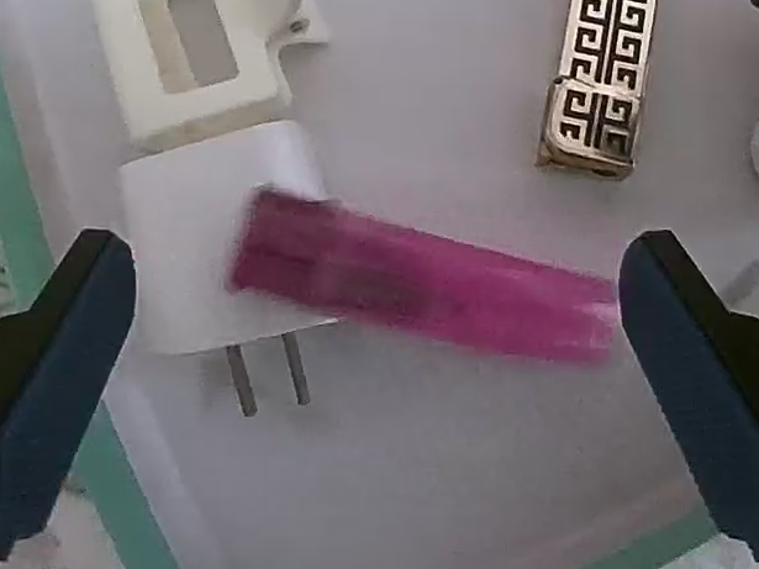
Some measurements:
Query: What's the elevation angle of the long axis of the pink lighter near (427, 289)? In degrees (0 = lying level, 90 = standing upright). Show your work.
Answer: Ends: right (613, 336); left (242, 233)
Axis, left to right (right, down, forward): [0.93, 0.27, 0.23]
Up: [-0.11, -0.02, -0.99]
Result: 20 deg
